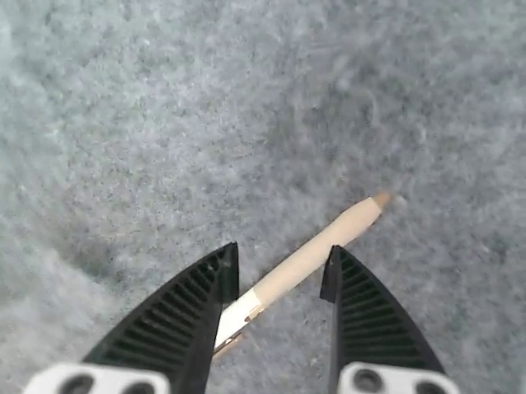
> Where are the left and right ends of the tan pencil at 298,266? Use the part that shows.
205,342 and 388,193
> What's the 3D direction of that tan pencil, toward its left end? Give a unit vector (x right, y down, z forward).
x=-0.72, y=0.65, z=0.25
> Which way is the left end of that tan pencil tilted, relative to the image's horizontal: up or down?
down
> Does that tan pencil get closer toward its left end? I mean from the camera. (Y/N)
N
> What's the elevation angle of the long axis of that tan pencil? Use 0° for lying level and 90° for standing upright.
2 degrees
